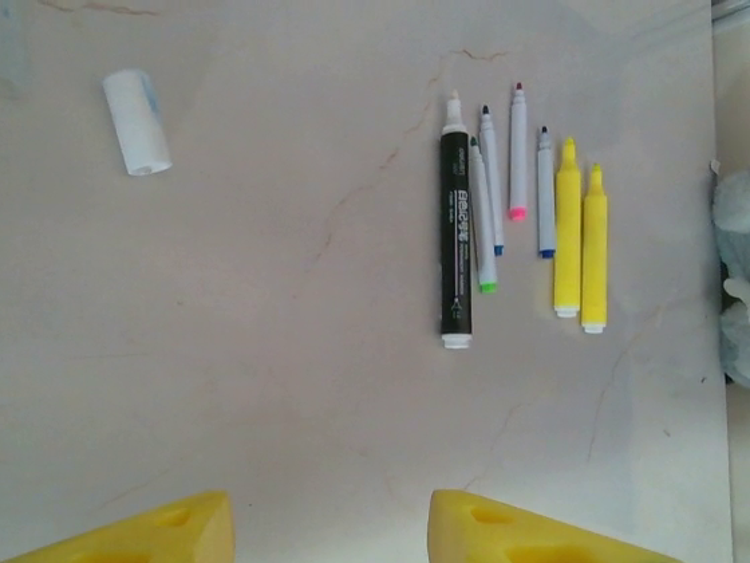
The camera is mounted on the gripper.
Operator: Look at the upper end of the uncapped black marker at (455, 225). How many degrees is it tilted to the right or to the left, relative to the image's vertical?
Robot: Left by 1°
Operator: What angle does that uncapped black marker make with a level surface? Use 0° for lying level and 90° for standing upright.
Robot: 1°
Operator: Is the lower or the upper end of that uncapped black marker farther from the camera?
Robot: Upper
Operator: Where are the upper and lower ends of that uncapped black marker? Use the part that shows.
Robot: (453, 91) and (457, 349)
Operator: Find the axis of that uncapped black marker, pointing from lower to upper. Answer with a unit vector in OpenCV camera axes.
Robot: (0.00, -0.99, 0.15)
